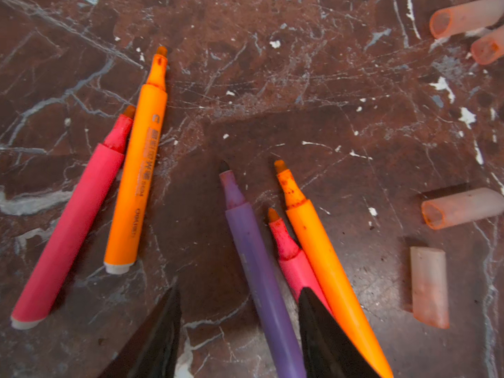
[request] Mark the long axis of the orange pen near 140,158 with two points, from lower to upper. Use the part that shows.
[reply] 117,274 and 162,46
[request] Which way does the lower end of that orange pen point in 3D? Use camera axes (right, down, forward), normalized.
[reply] (-0.15, 0.99, -0.04)
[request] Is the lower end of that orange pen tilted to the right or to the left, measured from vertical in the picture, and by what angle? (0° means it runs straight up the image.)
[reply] 11 degrees left
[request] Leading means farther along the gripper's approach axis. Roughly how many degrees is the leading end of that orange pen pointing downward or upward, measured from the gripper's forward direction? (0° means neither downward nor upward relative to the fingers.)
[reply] 57 degrees up
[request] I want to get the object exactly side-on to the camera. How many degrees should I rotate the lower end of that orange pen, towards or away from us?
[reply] turn it 6 degrees away from us
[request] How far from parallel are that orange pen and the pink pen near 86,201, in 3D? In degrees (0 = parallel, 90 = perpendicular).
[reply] 16 degrees
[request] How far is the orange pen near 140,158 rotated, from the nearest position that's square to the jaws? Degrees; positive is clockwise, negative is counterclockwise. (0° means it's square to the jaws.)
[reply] 11
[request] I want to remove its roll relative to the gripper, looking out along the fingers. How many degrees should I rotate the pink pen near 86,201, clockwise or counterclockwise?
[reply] turn it 29 degrees CCW
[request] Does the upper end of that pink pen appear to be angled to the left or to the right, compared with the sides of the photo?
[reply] right
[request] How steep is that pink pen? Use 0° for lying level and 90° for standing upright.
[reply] 1 degree
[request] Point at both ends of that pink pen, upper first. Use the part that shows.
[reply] 134,106 and 21,329
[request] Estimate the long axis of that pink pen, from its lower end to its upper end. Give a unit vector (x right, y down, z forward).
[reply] (0.41, -0.91, 0.06)
